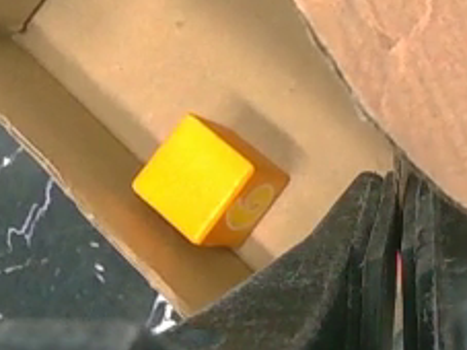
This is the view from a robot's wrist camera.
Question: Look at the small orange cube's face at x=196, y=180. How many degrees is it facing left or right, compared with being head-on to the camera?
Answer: left by 25 deg

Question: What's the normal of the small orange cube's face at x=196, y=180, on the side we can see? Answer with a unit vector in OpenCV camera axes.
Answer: (-0.38, -0.08, -0.92)

